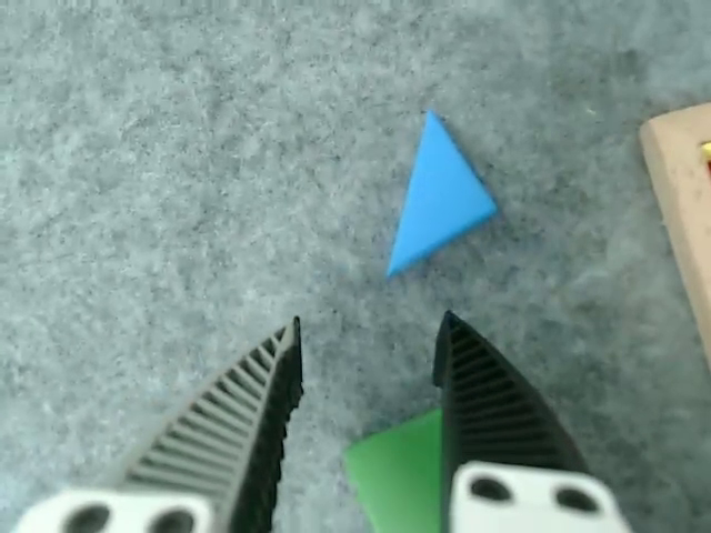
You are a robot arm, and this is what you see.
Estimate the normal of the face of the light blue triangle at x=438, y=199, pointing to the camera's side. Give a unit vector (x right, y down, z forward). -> x=-0.12, y=-0.27, z=-0.96
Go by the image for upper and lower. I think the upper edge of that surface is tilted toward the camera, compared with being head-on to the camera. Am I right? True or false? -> False.
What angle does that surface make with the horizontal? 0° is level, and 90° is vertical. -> 7 deg.
